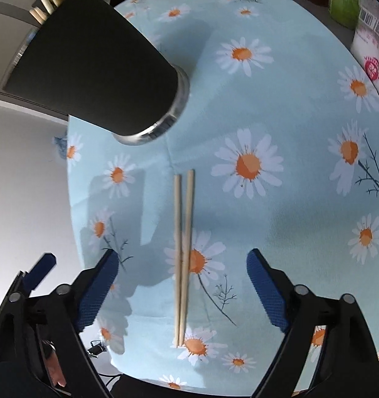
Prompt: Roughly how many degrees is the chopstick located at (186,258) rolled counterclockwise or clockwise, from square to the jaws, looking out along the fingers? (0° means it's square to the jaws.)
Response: 3° CW

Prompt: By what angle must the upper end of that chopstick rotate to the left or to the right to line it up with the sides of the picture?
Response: turn it 3° left

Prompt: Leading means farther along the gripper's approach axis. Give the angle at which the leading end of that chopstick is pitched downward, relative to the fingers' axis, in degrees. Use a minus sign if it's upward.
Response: -74

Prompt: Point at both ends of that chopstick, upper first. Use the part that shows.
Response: (190,169) and (181,346)

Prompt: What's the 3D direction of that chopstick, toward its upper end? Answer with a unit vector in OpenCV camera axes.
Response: x=0.04, y=-1.00, z=0.04

